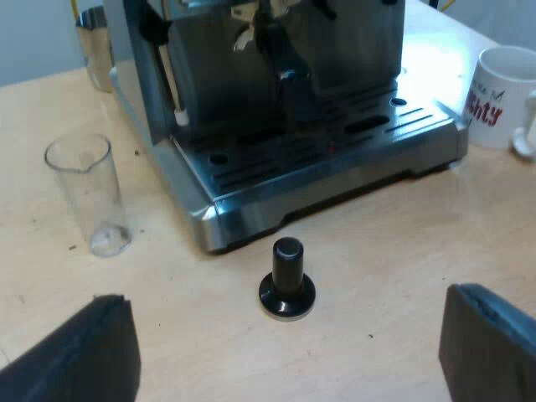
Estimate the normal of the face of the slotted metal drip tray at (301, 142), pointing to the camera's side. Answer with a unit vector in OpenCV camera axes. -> (-0.01, -0.73, -0.68)
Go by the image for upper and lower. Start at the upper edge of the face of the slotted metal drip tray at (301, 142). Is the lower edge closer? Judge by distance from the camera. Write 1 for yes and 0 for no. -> 1
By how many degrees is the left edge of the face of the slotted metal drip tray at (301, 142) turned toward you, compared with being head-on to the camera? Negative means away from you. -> 3
